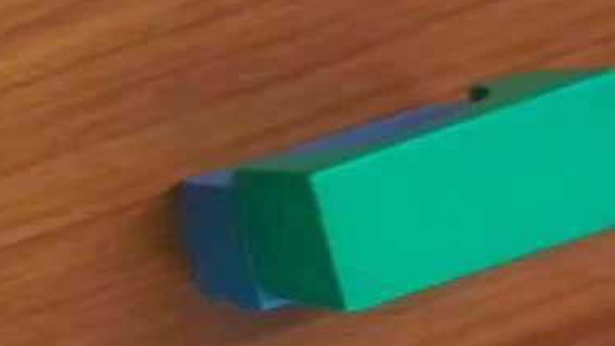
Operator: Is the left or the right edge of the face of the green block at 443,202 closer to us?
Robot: the left edge
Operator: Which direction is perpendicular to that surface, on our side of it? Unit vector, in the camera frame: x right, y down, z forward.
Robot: x=0.48, y=0.08, z=-0.87
